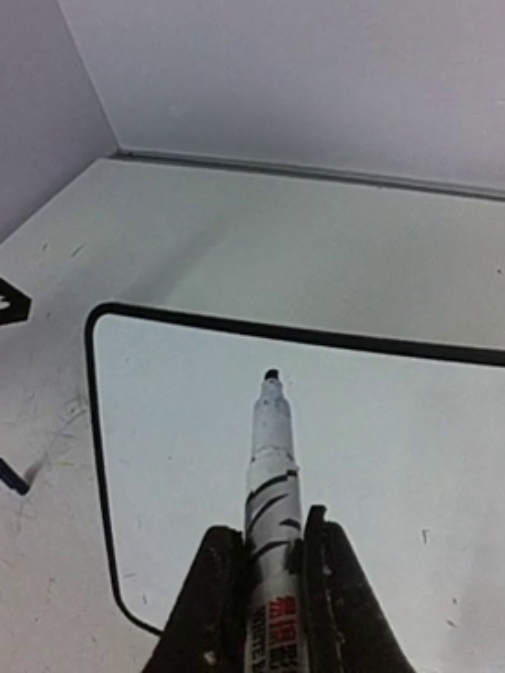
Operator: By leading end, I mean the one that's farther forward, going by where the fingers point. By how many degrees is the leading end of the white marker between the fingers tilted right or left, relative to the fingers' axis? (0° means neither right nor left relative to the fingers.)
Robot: 0 deg
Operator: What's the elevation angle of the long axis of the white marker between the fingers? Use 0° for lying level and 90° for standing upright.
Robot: 16 deg
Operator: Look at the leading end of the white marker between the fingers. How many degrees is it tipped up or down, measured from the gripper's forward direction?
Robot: 7 deg down
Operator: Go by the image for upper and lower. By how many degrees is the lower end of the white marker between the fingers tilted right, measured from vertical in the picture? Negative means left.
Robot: 1
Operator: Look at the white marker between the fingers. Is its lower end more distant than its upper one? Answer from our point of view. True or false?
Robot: false
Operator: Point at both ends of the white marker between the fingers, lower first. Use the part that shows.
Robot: x=275, y=672 and x=270, y=370
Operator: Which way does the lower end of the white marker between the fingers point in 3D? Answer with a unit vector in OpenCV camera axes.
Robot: x=-0.02, y=0.47, z=-0.88
